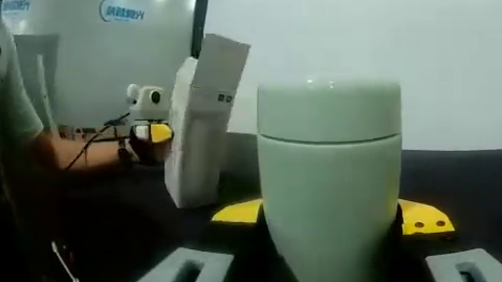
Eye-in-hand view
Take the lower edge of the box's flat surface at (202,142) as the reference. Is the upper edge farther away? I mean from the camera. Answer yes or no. no
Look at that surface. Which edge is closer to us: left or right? the left edge
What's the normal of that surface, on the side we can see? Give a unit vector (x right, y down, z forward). x=0.37, y=0.43, z=-0.82
